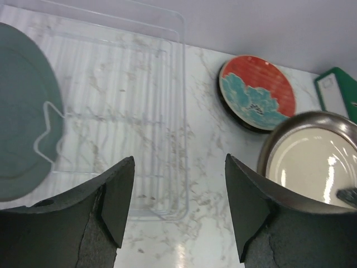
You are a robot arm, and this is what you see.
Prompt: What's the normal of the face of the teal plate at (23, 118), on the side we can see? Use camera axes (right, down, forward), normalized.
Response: x=1.00, y=0.02, z=-0.08

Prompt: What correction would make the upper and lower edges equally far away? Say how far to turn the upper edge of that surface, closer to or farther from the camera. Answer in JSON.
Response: {"turn": "none", "degrees": 0}

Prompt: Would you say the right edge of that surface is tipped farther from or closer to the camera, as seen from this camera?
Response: Farther

